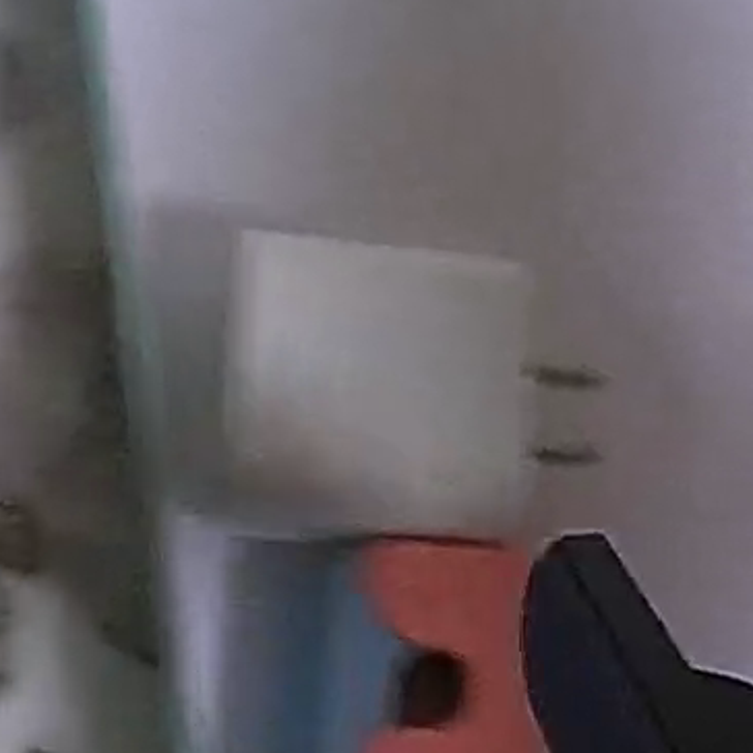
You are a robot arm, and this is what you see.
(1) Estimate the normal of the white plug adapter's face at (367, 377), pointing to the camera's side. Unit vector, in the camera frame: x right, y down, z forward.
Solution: x=0.24, y=-0.30, z=-0.92
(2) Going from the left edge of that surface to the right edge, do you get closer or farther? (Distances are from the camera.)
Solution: Farther.
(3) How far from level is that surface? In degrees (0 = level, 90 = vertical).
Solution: 0 degrees.
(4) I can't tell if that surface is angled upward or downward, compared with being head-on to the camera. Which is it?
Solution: Upward.
